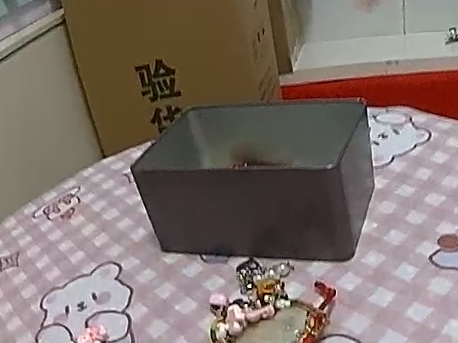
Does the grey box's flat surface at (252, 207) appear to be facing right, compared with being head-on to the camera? Nope
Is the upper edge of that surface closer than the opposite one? Yep
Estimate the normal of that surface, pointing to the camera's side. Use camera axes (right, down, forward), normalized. [-0.38, 0.52, -0.76]
